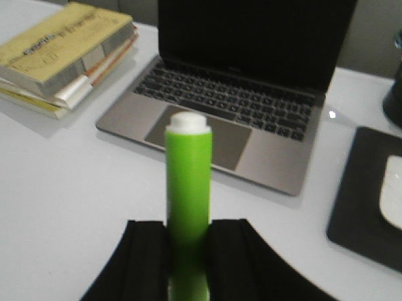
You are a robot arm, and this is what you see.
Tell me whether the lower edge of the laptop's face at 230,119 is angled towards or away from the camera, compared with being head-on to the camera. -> Towards.
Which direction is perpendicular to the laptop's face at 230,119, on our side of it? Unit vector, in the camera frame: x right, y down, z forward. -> x=0.02, y=-0.66, z=-0.75
